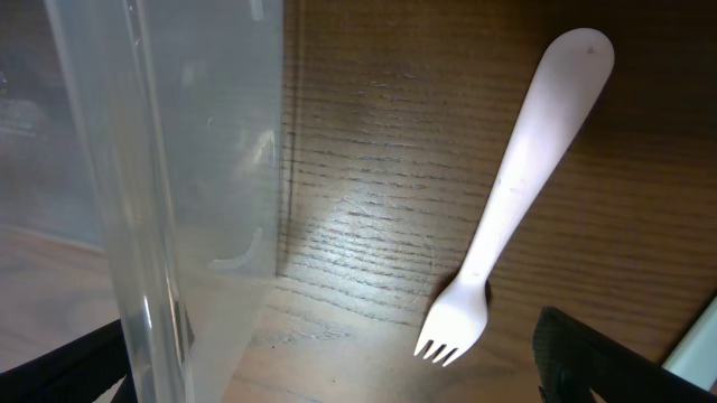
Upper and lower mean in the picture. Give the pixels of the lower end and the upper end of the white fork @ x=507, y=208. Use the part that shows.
x=432, y=365 and x=590, y=29
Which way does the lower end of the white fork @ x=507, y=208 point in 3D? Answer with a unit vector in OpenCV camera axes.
x=-0.23, y=0.87, z=0.44
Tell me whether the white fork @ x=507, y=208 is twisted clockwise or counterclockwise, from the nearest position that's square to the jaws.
clockwise
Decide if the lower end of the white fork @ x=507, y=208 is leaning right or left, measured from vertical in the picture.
left
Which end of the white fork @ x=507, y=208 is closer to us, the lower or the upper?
the upper end
